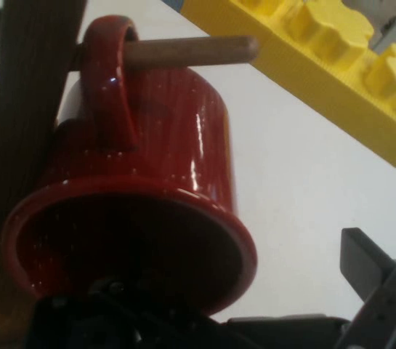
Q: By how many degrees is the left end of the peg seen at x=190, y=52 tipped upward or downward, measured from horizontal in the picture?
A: Downward by 4 degrees.
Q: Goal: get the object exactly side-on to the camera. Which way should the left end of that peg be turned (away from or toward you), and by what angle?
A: Turn it toward me by 6 degrees.
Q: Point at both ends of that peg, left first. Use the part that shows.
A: x=123, y=56 and x=258, y=48
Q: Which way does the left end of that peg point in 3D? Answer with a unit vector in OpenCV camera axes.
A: (-1.00, 0.01, 0.09)
